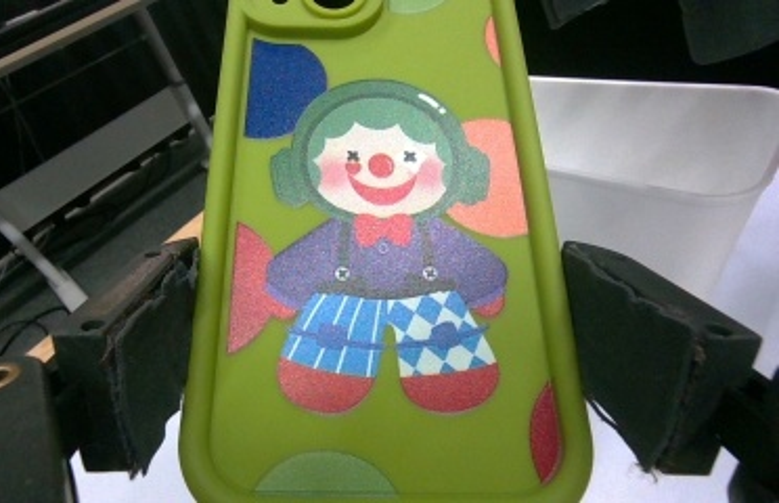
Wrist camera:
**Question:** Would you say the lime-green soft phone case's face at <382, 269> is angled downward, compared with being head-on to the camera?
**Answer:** no

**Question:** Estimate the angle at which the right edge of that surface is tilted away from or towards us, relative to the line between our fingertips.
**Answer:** away from us by 1°

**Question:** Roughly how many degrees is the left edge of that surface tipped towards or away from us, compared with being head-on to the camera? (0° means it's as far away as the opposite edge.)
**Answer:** towards us by 7°

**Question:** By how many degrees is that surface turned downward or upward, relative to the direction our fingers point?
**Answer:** upward by 37°

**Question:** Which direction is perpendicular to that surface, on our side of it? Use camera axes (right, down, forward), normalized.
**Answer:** x=0.13, y=-0.33, z=-0.93

